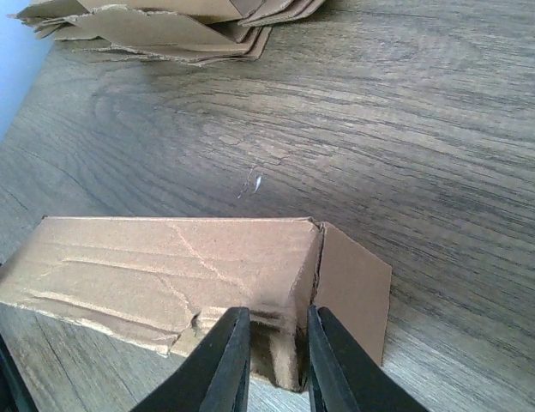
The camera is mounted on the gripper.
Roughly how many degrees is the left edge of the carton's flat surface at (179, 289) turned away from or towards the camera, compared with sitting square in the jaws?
Away from the camera by 26°
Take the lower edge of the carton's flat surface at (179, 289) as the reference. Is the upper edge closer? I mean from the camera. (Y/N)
N
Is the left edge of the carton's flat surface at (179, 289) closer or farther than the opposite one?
Farther
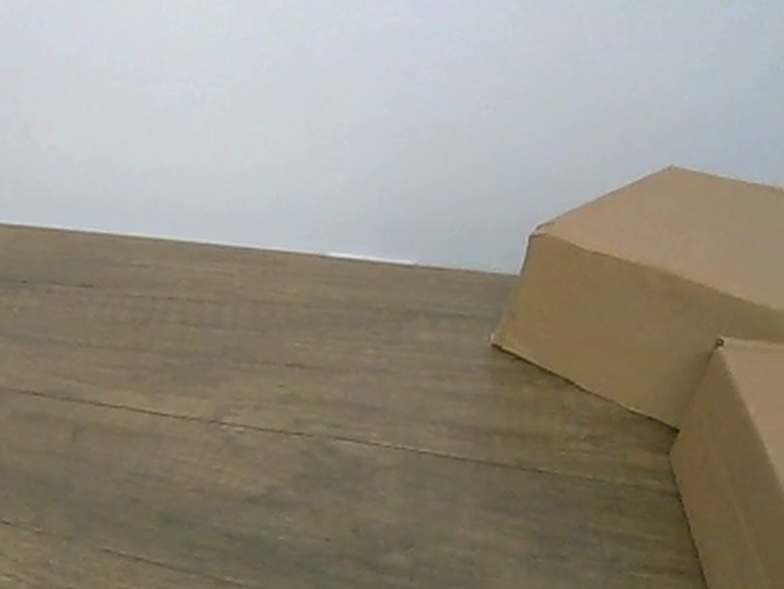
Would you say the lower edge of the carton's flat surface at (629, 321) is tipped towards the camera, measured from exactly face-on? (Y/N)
N
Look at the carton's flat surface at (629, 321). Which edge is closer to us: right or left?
The right edge
